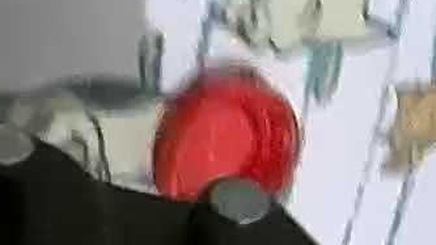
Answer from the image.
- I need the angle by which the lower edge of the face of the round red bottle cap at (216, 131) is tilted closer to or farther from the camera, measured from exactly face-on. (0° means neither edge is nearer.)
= 14 degrees farther
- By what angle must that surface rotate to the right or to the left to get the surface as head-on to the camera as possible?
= turn it 29 degrees left
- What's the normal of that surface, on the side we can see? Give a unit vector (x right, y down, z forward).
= [0.47, 0.20, -0.86]
